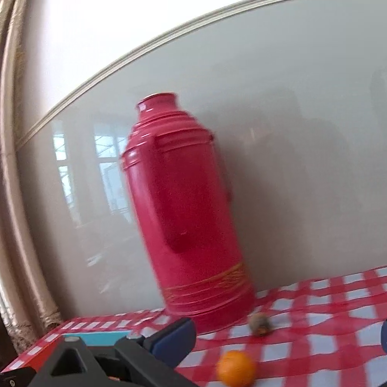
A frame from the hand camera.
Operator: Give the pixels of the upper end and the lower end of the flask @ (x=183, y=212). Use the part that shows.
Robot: (x=155, y=94) and (x=223, y=328)
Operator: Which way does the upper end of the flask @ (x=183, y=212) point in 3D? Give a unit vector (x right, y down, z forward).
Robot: [-0.28, -0.96, 0.00]
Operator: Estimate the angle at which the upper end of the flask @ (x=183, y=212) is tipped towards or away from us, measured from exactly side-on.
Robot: towards by 3 degrees
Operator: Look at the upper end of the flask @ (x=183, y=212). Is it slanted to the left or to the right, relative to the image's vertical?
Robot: left
